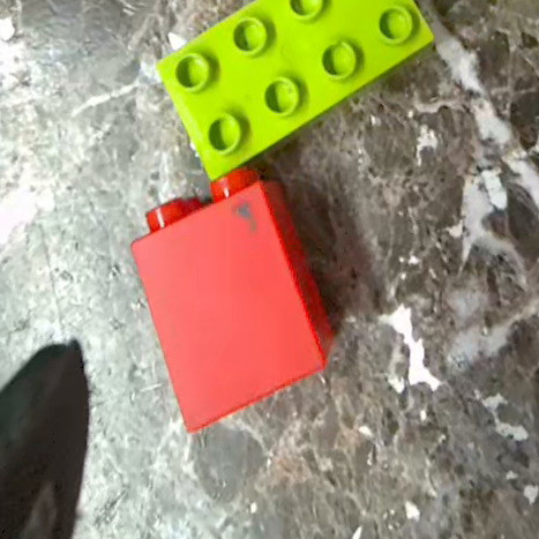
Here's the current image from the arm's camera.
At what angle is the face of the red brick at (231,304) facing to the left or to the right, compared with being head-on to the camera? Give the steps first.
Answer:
Normal (right, down, forward): x=-0.14, y=0.10, z=-0.99
Result: 11 deg left
